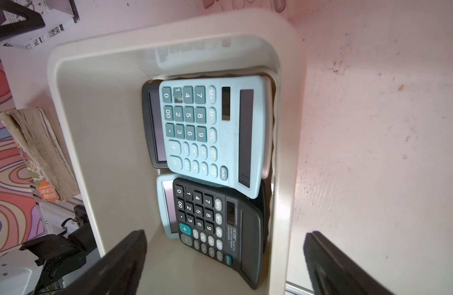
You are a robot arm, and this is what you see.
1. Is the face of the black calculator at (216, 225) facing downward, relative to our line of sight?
yes
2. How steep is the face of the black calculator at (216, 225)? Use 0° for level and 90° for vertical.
8°
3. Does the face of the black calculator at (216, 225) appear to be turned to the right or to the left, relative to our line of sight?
left
